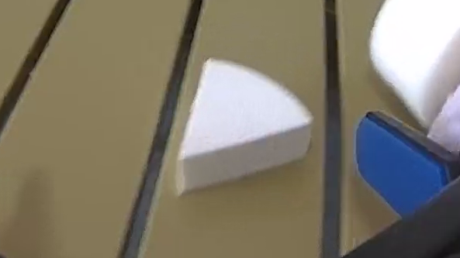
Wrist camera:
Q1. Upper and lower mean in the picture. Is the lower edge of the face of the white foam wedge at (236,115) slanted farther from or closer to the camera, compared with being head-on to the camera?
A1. Closer.

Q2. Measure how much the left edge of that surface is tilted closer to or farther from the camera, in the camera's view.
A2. 2° closer.

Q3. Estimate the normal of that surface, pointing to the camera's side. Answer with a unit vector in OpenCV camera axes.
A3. [0.01, -0.61, -0.79]

